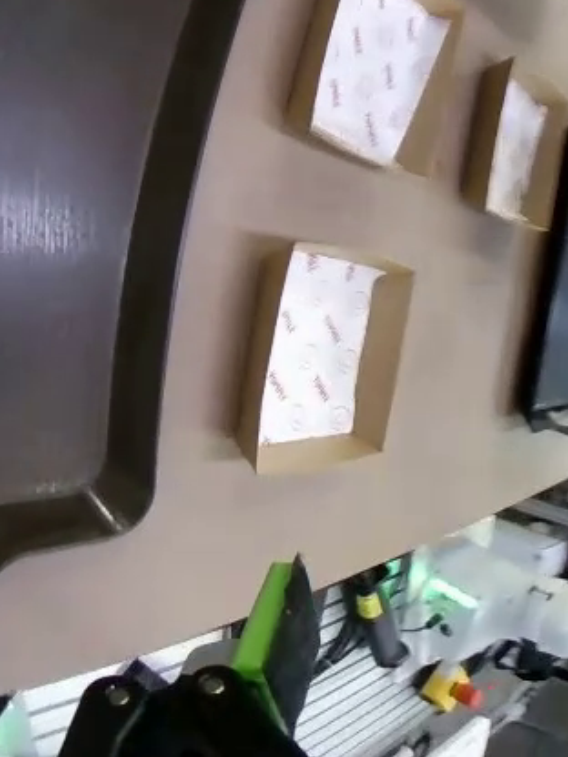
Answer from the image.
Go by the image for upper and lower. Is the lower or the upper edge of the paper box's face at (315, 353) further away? Lower.
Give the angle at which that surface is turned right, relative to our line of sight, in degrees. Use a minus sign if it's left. 48
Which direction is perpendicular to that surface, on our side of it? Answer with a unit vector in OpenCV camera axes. [0.69, 0.23, -0.69]
